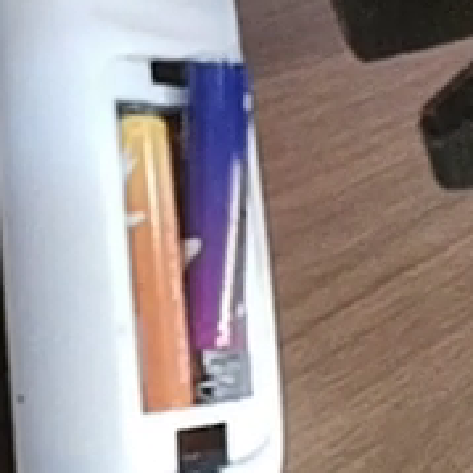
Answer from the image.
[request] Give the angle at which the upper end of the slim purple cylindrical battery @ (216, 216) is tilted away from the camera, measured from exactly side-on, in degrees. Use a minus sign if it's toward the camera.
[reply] 7
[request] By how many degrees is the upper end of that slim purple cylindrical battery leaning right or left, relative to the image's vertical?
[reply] Right by 1°
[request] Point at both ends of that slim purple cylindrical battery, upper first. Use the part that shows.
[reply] (217, 64) and (211, 368)
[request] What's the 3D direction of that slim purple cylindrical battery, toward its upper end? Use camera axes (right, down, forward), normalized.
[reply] x=0.02, y=-1.00, z=0.09
